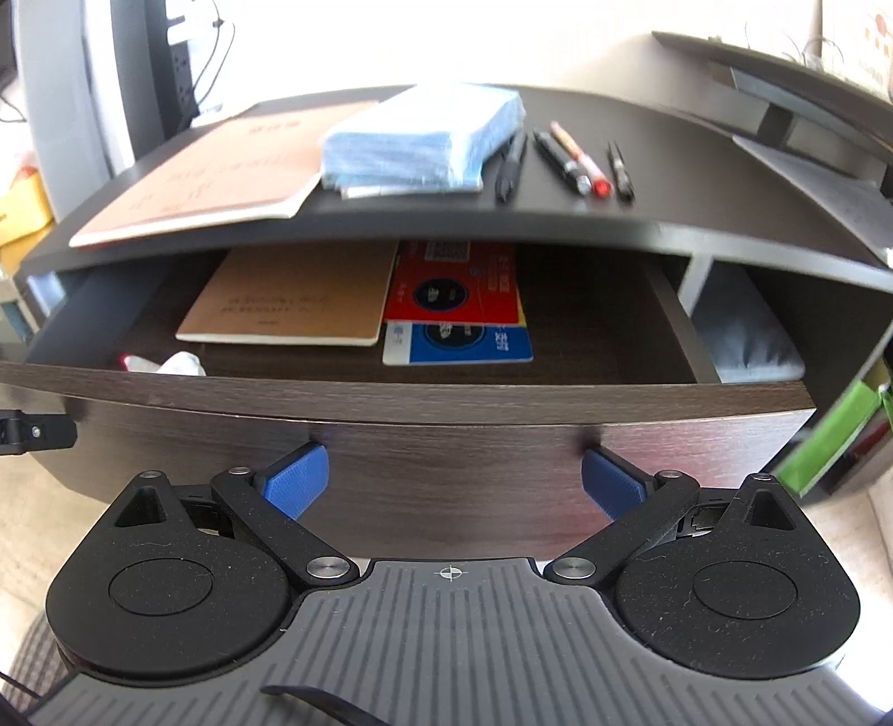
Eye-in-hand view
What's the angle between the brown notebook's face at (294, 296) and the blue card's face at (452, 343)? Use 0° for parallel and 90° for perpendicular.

1°

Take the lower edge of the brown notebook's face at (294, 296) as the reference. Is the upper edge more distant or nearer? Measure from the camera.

more distant

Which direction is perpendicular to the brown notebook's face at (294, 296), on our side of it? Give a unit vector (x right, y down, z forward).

(0.01, -0.67, -0.75)

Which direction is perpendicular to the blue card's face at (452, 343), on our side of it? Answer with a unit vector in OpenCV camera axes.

(-0.01, -0.66, -0.75)

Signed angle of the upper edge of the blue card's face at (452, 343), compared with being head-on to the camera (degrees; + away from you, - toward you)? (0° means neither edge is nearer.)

44

